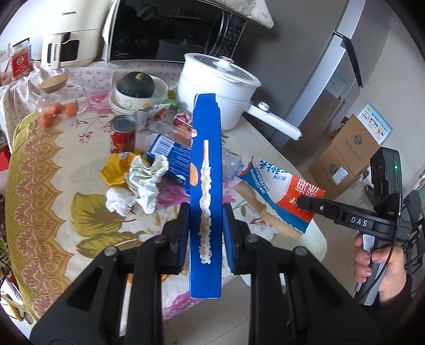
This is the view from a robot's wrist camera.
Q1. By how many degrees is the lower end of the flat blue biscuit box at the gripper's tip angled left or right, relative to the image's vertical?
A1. 0 degrees

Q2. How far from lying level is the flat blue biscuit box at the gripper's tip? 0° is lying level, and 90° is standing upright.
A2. 22 degrees

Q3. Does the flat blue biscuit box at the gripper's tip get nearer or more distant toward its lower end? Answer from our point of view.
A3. Nearer

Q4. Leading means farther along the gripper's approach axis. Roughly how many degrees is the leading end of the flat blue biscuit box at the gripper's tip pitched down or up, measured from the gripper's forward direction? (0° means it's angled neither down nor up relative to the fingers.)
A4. 57 degrees up

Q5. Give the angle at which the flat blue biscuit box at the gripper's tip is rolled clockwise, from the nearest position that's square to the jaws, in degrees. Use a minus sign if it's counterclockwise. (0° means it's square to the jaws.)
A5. 0

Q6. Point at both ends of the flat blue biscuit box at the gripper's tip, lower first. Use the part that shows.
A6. (205, 298) and (207, 94)

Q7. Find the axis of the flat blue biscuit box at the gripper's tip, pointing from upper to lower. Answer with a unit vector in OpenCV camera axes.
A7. x=0.01, y=0.96, z=-0.28

